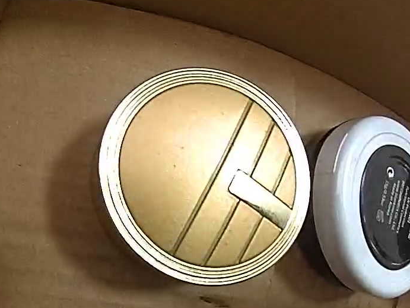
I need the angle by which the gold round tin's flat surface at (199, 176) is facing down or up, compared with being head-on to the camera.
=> up by 8°
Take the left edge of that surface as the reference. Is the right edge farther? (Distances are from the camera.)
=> yes
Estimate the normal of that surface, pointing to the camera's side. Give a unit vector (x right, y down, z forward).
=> (0.34, -0.20, -0.92)
